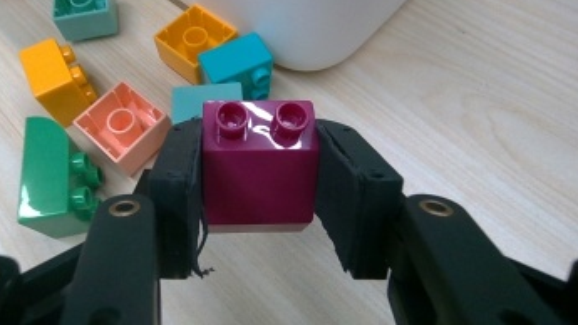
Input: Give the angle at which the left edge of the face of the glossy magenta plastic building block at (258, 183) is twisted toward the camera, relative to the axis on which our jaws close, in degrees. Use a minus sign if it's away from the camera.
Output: -3
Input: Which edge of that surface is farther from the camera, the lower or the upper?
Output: lower
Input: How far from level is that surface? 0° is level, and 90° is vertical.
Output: 43 deg
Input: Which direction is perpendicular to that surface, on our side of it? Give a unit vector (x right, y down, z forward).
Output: (0.12, 0.35, -0.93)
